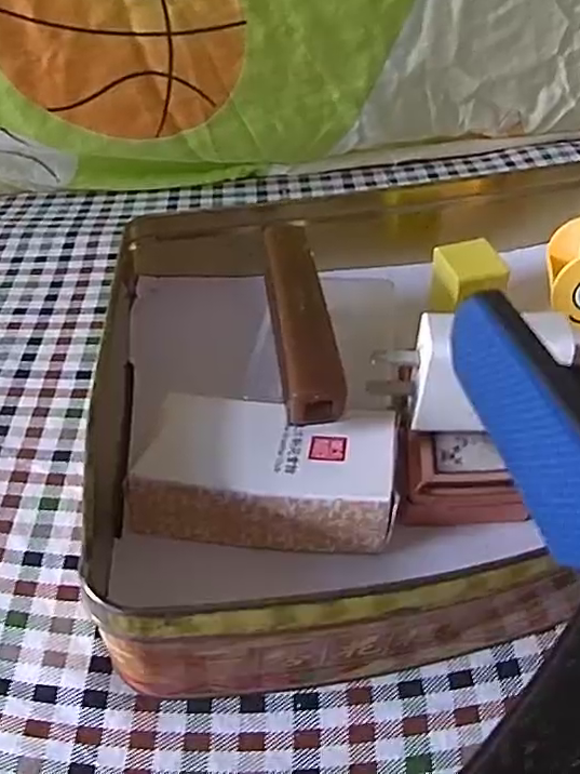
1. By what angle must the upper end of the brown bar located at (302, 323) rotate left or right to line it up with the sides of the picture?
Turn it right by 10 deg
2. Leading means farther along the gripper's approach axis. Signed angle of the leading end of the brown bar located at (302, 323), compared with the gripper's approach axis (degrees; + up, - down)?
4
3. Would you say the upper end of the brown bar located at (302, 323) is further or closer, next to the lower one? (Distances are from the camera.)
Further
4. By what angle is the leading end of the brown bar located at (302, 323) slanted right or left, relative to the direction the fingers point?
Right by 4 deg
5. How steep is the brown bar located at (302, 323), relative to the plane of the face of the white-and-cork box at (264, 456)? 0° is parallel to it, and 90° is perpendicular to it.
3 deg
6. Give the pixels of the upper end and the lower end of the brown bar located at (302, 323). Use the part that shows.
(284, 222) and (320, 423)
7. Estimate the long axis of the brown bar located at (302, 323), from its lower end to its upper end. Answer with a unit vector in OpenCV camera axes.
x=-0.10, y=-0.69, z=0.72
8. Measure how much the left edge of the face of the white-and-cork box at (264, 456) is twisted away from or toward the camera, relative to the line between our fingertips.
Away from the camera by 5 deg
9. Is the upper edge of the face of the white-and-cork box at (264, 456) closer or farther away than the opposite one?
Farther away
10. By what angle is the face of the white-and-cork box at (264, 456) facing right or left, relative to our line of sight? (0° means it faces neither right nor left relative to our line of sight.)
Left by 1 deg
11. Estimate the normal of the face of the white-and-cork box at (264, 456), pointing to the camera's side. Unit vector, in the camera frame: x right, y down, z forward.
x=0.00, y=-0.76, z=-0.65
